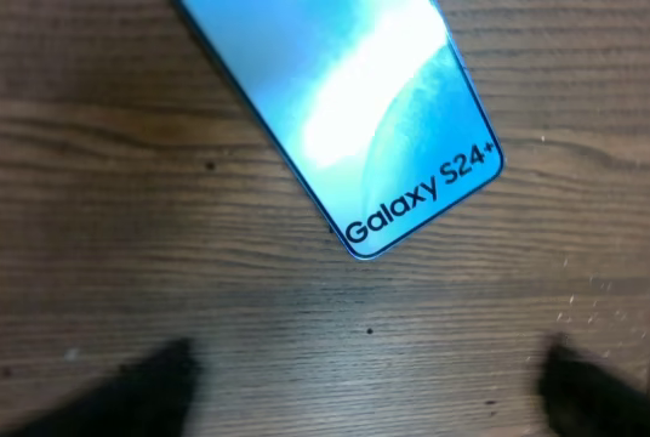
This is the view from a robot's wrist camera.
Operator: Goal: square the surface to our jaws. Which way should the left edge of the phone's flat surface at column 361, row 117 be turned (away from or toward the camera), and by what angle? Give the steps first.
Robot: Normal (right, down, forward): (0.08, 0.29, -0.95)
Line between the fingertips: (0.99, 0.01, -0.13)
Result: Turn it away from the camera by 11 deg
